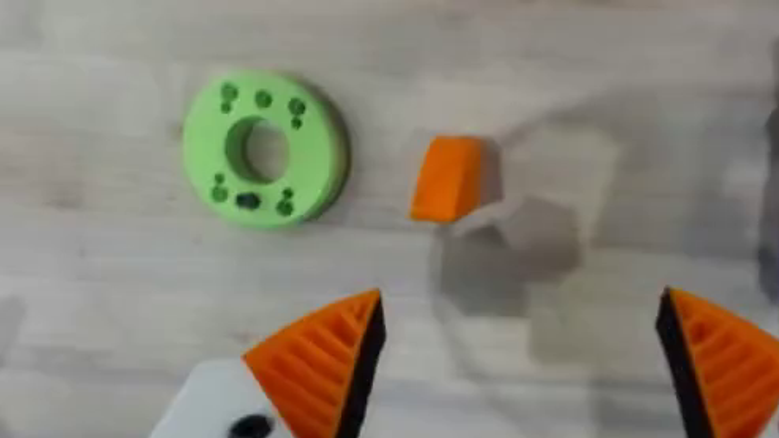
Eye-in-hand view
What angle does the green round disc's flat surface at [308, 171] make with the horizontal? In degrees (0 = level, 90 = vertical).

0°

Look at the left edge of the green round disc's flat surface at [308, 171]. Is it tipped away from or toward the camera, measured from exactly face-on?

away from the camera

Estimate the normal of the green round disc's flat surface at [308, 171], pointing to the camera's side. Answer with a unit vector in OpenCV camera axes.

x=-0.27, y=0.10, z=-0.96

